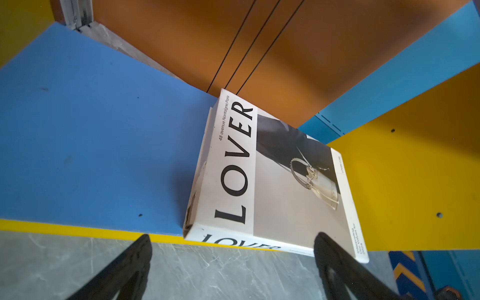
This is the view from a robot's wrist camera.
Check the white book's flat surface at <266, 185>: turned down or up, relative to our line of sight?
up
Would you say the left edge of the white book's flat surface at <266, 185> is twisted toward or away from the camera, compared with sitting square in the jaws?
toward the camera
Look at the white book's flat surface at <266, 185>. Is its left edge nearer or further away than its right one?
nearer
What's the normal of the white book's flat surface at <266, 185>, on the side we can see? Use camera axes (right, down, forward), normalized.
(0.51, -0.42, -0.75)
